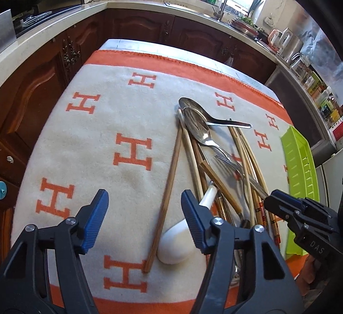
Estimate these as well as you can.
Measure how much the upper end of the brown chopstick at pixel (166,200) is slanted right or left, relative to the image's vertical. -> right by 13°
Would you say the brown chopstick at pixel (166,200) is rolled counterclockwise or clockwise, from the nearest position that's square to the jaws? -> clockwise
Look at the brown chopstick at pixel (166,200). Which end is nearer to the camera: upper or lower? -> lower
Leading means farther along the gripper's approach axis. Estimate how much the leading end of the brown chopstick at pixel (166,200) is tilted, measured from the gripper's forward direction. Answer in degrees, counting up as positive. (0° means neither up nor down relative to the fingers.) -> 46
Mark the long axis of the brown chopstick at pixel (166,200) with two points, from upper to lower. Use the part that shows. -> (180,124) and (145,274)
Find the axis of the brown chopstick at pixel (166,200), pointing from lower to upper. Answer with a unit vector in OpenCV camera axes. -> (0.17, -0.86, 0.48)
